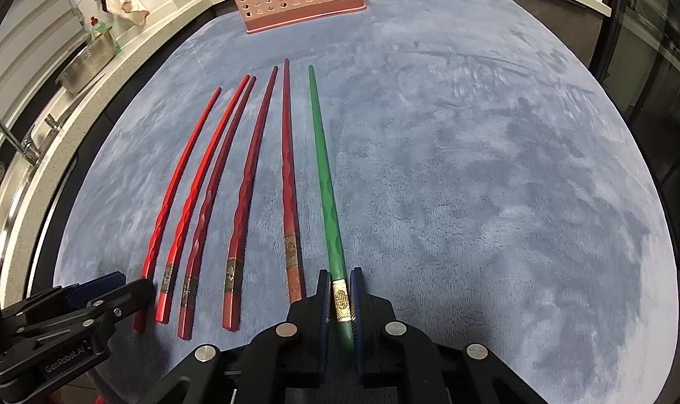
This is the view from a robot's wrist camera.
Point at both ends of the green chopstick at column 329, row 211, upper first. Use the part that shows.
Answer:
column 310, row 65 and column 350, row 357
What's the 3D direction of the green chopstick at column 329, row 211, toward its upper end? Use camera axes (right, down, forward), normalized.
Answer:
x=-0.14, y=-0.84, z=0.53
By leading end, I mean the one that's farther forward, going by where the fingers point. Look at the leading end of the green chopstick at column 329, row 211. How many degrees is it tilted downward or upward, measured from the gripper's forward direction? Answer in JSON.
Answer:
{"direction": "up", "degrees": 46}
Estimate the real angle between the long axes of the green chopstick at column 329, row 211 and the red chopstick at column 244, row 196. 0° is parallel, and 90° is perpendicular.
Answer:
6 degrees.
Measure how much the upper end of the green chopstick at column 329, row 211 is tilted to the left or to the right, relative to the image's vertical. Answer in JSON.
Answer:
{"direction": "left", "degrees": 8}
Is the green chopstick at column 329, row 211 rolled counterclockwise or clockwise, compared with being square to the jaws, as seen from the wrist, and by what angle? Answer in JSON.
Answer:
{"direction": "CCW", "degrees": 11}
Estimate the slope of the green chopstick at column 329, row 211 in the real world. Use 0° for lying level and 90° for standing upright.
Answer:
0 degrees.
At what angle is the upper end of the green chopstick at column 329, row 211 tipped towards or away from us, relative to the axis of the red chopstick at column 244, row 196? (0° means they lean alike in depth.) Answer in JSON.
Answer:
{"direction": "none", "degrees": 0}
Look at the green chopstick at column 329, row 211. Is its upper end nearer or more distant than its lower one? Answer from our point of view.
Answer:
More distant.
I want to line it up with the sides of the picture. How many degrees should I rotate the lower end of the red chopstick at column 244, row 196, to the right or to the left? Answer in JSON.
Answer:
{"turn": "right", "degrees": 10}
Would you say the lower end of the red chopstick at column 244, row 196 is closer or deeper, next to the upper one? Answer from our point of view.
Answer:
Closer.
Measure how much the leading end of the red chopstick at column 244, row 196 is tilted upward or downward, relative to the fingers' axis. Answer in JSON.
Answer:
{"direction": "up", "degrees": 46}
